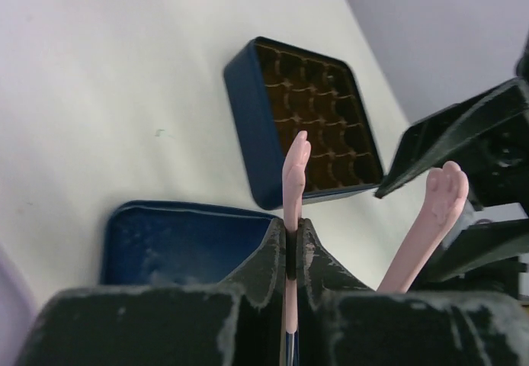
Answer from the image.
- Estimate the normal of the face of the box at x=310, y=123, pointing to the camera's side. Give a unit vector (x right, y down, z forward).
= [0.56, -0.29, -0.78]
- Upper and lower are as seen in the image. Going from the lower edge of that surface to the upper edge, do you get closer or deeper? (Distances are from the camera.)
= Deeper
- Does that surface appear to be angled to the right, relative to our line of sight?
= Yes
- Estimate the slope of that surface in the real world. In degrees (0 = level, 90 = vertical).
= 2°
